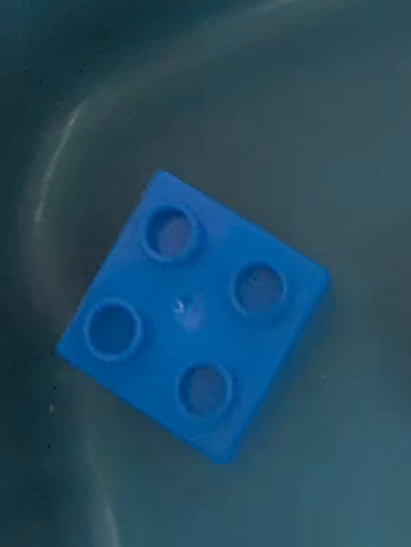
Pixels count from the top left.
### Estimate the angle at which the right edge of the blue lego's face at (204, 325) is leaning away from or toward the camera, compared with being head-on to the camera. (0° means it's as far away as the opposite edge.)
9 degrees toward

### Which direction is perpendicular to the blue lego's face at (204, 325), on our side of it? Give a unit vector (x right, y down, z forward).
(-0.16, -0.06, -0.99)

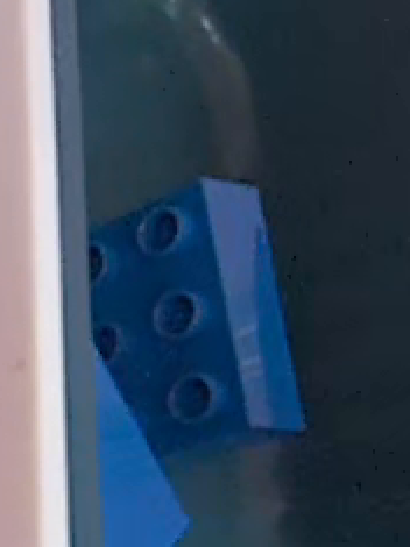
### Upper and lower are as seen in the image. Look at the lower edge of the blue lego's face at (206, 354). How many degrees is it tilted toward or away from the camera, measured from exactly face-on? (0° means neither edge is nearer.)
7 degrees toward

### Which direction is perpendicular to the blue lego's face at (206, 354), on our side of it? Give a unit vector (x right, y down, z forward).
(-0.47, -0.14, -0.87)

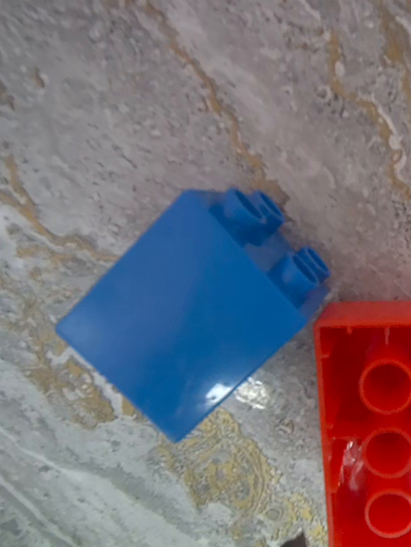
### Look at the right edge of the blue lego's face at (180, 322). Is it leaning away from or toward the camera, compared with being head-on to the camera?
toward

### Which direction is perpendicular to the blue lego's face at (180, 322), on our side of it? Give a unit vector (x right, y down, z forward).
(-0.38, 0.18, -0.91)

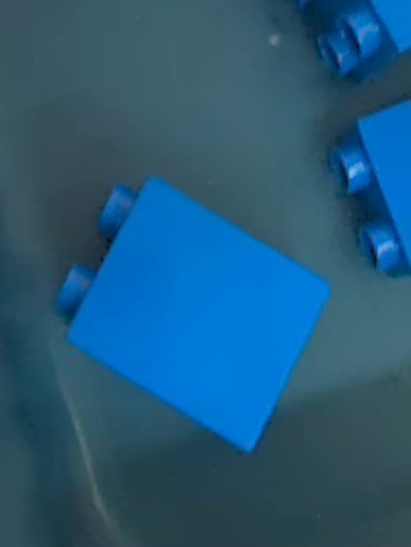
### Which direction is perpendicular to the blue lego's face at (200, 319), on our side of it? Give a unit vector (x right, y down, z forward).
(0.11, -0.03, -0.99)

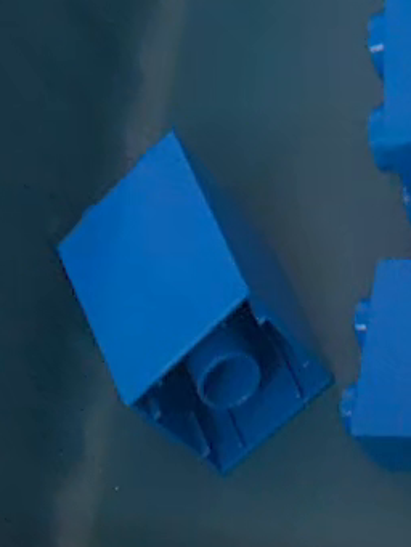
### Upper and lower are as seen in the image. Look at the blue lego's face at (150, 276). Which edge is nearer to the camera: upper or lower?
lower

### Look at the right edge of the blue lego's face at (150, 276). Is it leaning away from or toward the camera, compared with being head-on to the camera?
toward

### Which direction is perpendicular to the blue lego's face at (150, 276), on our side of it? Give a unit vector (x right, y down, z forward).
(-0.55, -0.46, -0.70)

